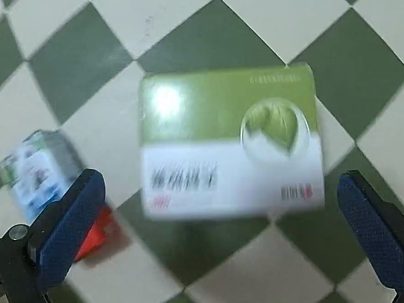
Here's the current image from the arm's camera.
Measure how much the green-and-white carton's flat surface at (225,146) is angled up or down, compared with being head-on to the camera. up by 1°
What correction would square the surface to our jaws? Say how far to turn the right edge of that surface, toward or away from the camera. turn it away from the camera by 2°
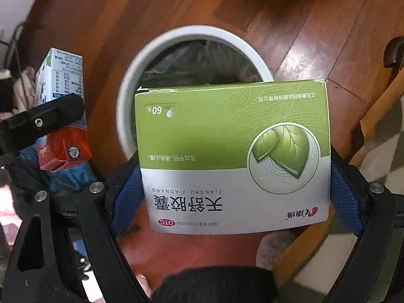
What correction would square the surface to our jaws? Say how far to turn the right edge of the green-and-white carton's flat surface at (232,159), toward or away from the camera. turn it toward the camera by 1°
